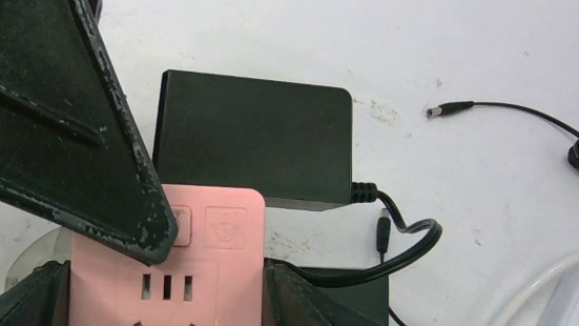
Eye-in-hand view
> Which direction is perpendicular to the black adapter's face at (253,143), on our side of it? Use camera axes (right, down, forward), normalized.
[0.30, -0.24, -0.92]
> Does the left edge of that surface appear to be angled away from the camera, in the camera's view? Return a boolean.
false
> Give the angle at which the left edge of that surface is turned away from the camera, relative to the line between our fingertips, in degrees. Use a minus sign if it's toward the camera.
-3
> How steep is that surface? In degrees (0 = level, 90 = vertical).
23 degrees
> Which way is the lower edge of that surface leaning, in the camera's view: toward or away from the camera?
toward
